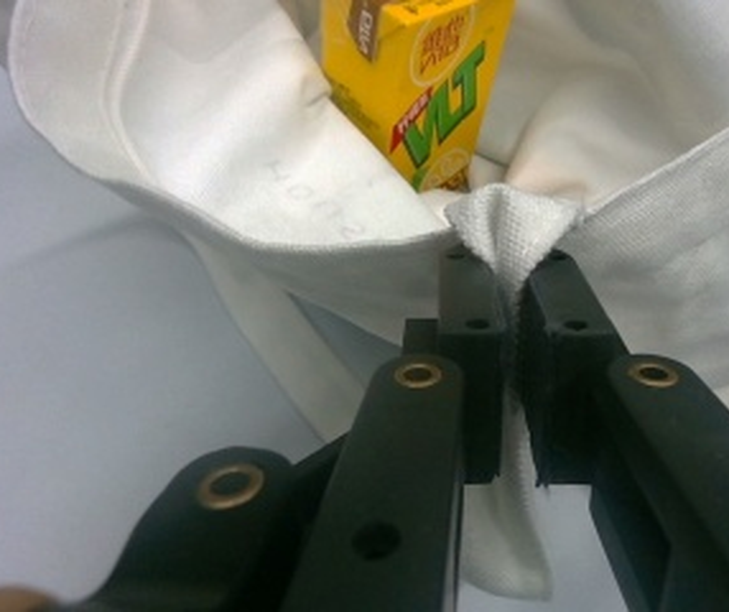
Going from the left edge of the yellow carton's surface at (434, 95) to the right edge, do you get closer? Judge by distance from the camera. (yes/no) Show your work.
Normal (right, down, forward): x=0.66, y=0.62, z=-0.43
Result: No
